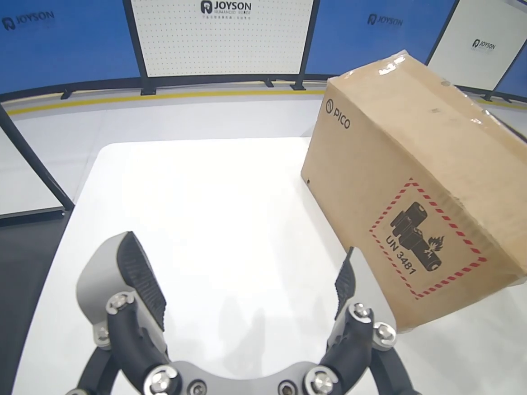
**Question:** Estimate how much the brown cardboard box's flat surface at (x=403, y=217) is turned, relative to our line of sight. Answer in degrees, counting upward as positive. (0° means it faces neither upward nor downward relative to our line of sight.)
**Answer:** -12

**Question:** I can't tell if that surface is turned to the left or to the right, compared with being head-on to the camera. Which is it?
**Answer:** Left

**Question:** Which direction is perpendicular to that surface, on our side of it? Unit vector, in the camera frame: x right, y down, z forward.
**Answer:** x=-0.95, y=0.15, z=-0.29

